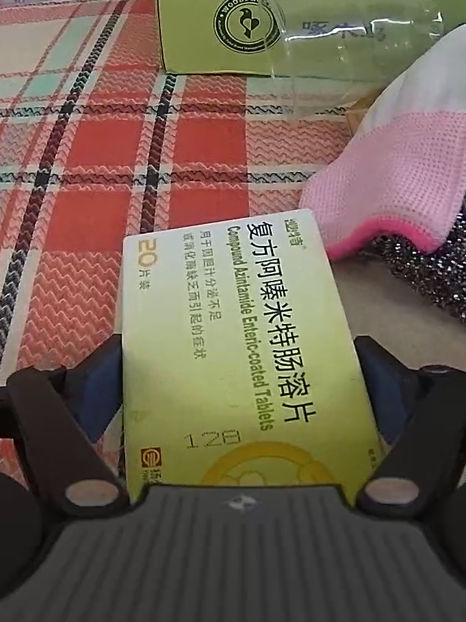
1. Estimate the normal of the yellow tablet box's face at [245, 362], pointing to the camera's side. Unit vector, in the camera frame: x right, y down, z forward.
x=-0.05, y=-0.52, z=-0.85
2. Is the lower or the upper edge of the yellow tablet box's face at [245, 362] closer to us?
the lower edge
